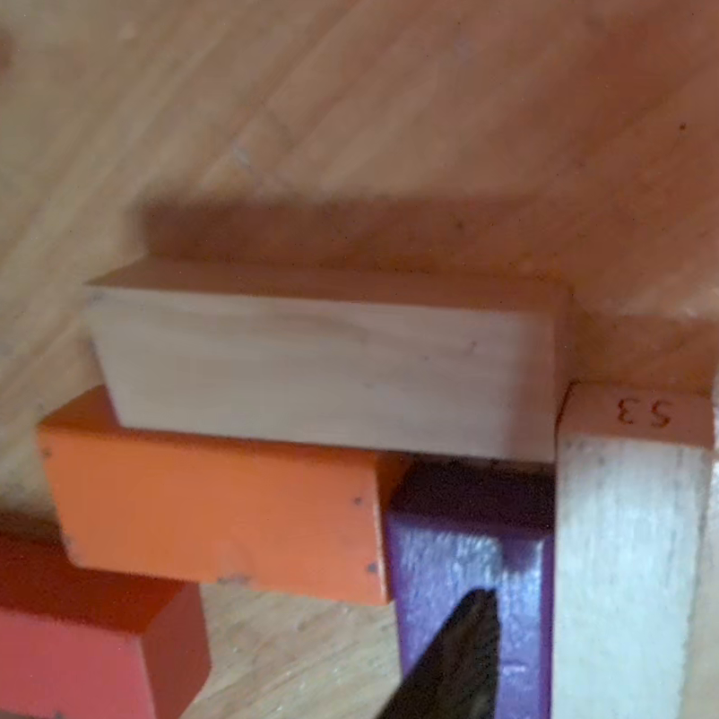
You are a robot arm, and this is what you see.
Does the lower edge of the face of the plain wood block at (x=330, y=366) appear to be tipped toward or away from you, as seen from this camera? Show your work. Normal (right, down, forward): x=-0.47, y=0.44, z=-0.77
Result: Away.
